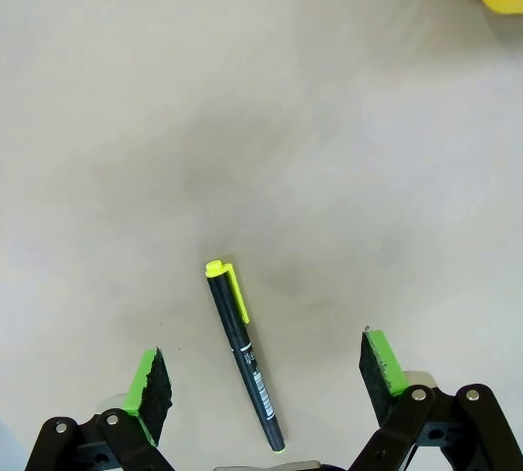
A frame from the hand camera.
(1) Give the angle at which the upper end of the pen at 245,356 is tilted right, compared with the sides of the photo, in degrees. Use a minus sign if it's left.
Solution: -18
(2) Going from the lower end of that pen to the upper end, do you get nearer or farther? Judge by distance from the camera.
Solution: Nearer
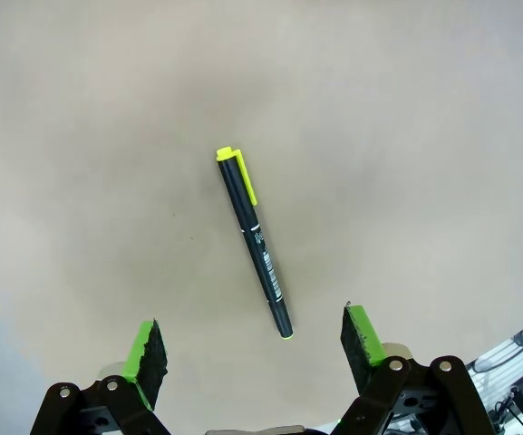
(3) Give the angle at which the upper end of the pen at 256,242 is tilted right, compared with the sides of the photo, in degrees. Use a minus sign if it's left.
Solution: -18
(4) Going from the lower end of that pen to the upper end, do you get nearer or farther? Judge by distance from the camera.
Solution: Nearer
